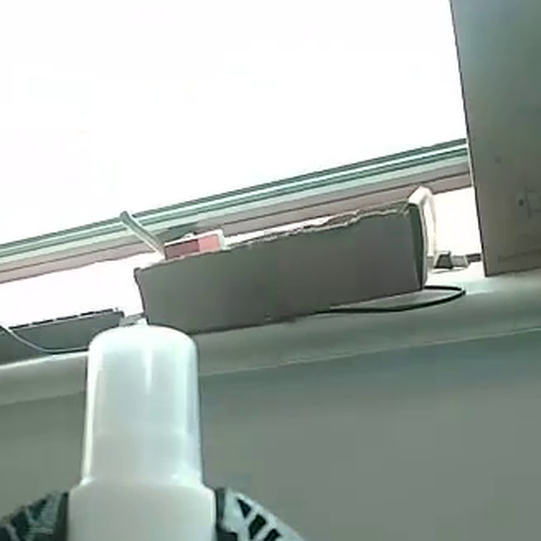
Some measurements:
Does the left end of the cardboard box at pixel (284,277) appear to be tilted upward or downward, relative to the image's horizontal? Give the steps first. Ends: left (143,312); right (439,239)
Result: downward
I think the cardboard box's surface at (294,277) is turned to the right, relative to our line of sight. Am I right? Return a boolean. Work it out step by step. Normal (right, down, forward): (-0.25, 0.20, -0.95)
Result: false
